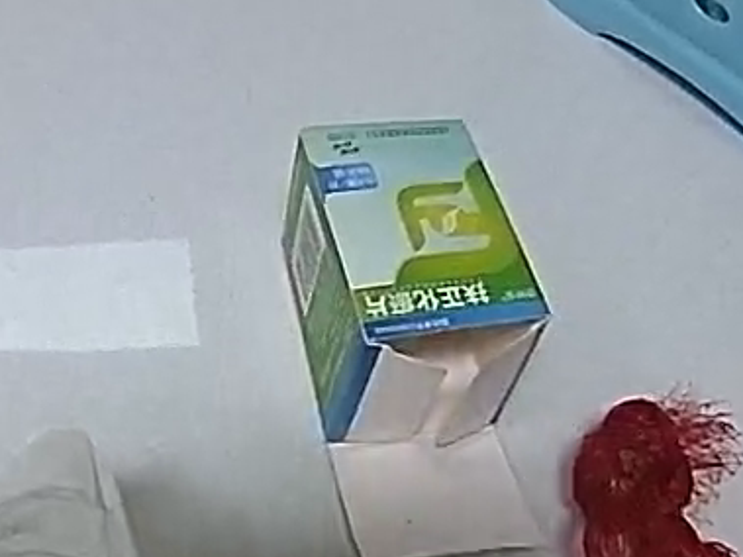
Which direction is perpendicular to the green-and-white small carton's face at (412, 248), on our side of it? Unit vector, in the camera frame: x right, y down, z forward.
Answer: [0.11, -0.64, -0.76]
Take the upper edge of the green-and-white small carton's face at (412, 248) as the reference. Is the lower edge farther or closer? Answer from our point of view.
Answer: closer
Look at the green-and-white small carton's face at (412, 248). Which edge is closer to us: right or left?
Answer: the left edge
